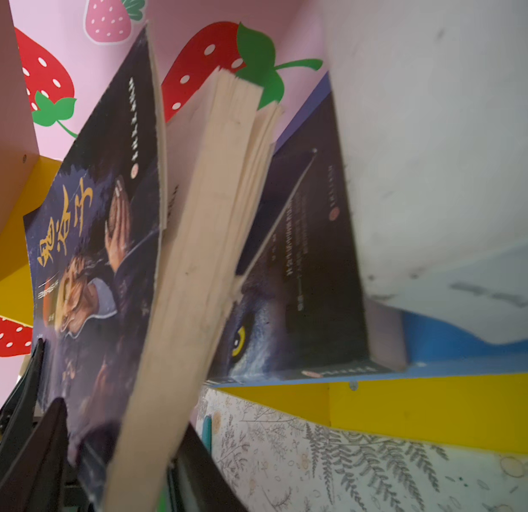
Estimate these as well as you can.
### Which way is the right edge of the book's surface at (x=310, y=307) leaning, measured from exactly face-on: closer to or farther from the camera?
closer to the camera

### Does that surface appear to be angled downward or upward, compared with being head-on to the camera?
upward

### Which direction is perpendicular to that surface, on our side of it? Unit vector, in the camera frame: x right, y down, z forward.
[-0.87, -0.26, -0.42]

